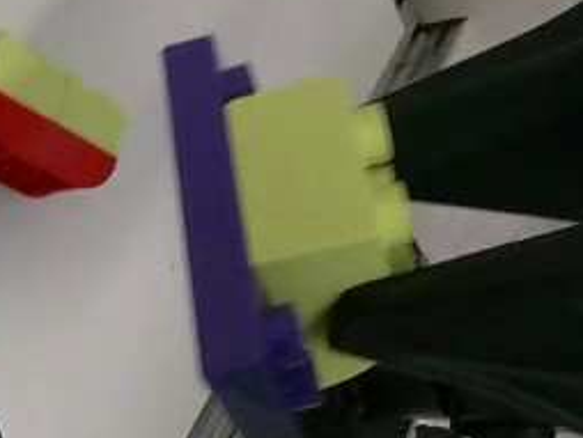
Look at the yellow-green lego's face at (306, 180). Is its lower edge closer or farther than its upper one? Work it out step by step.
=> Normal (right, down, forward): (-0.11, -0.50, -0.86)
Result: Closer
